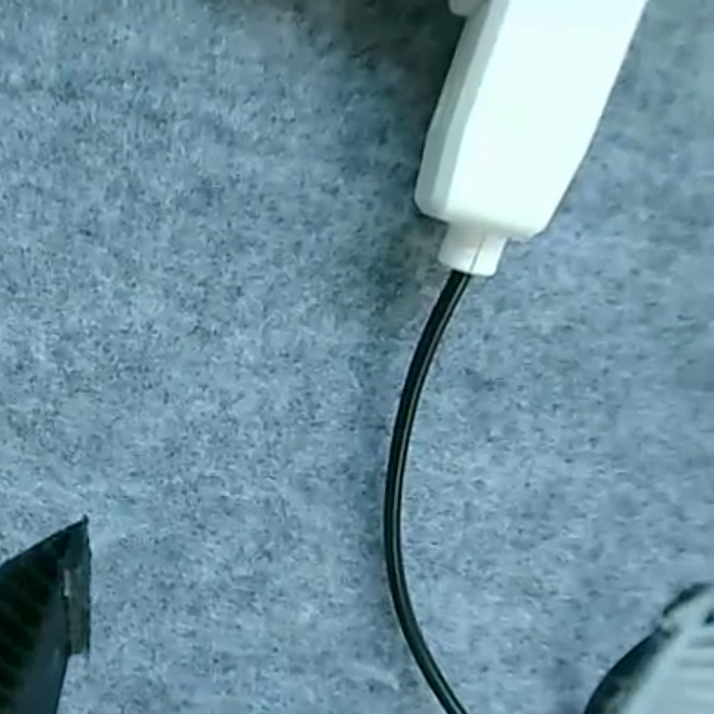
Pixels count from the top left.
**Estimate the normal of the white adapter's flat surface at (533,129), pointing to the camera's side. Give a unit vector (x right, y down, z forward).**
[0.11, 0.24, -0.96]

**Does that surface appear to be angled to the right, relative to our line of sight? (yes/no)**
yes

